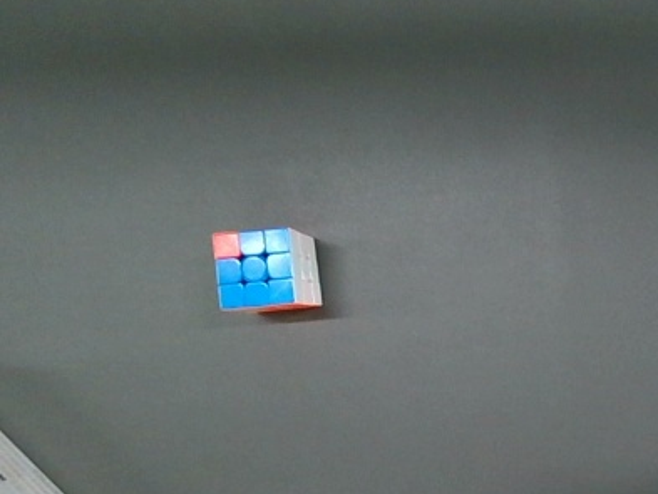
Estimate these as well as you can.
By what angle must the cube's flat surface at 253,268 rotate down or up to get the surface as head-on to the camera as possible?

Turn it 5 deg down

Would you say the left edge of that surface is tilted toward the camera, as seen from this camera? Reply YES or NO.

NO

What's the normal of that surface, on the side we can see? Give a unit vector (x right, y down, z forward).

(-0.31, -0.12, -0.94)

